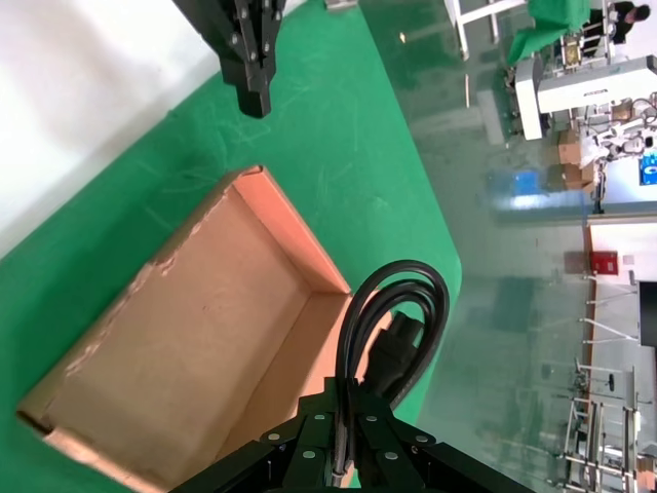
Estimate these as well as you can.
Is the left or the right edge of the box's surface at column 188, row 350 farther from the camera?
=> right
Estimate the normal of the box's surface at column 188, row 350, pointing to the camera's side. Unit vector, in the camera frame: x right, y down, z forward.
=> (0.78, -0.02, -0.63)
